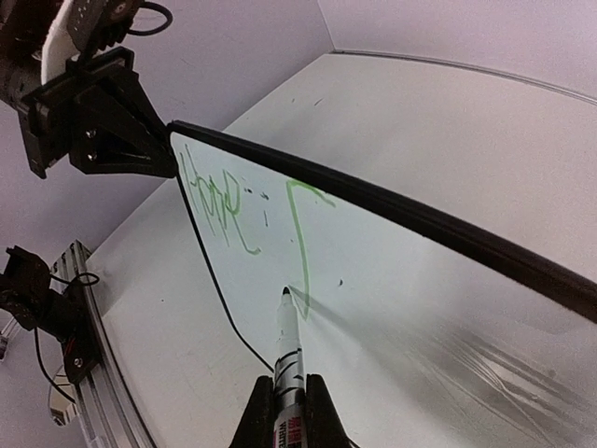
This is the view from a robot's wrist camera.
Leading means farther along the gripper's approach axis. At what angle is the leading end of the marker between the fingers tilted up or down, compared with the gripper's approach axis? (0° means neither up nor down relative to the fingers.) 9° down
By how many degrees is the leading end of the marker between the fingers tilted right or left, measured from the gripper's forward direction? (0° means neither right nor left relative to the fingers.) 1° left
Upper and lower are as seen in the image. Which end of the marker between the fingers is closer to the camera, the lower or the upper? lower
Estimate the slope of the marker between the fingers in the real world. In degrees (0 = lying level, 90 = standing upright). 29°
